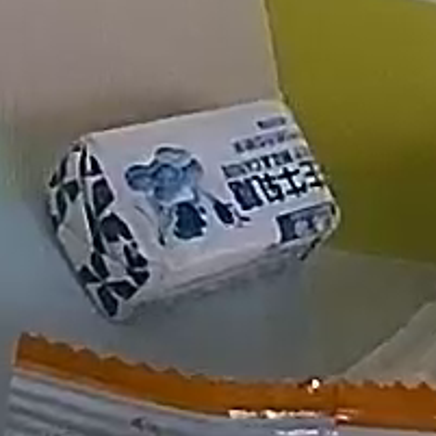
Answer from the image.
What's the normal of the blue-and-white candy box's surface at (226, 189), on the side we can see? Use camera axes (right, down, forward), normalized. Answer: x=0.42, y=-0.46, z=-0.78
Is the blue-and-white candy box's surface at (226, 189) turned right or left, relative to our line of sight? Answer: Right.
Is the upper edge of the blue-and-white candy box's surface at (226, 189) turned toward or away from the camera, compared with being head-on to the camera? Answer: Away.
